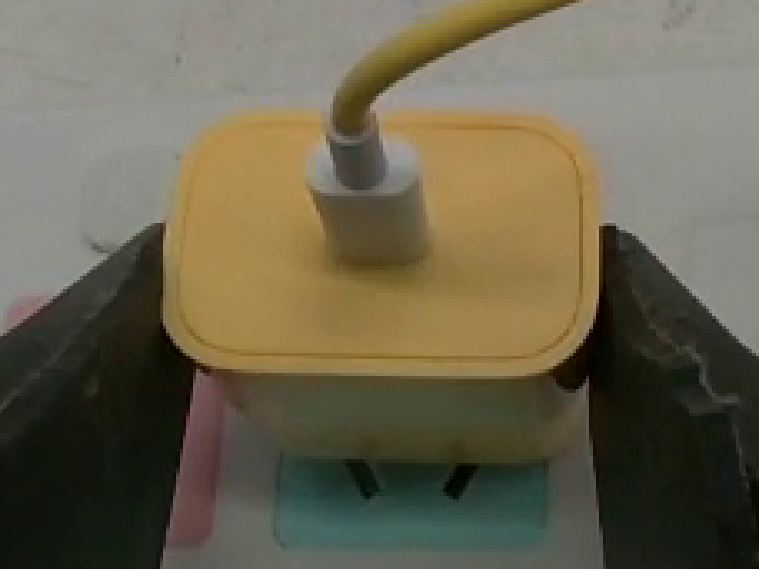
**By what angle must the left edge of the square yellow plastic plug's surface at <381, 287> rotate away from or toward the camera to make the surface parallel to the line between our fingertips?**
Turn it toward the camera by 3 degrees.

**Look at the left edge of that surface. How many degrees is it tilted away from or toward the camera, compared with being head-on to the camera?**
Away from the camera by 6 degrees.

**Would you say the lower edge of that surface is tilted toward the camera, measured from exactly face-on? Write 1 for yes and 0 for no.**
1

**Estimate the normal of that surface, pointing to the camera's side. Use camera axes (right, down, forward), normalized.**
[-0.09, -0.39, -0.91]

